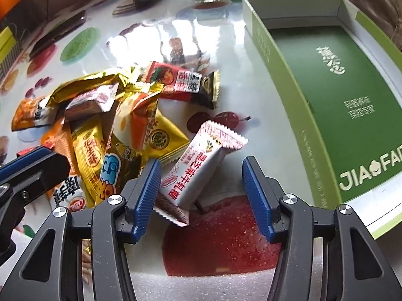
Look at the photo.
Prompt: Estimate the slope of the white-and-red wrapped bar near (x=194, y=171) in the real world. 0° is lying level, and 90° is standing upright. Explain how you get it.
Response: Ends: upper (x=224, y=125); lower (x=162, y=216)
Axis, lower to upper (right, down, forward): [0.55, -0.83, 0.13]
Up: [-0.17, -0.37, -0.92]
Result: 5°

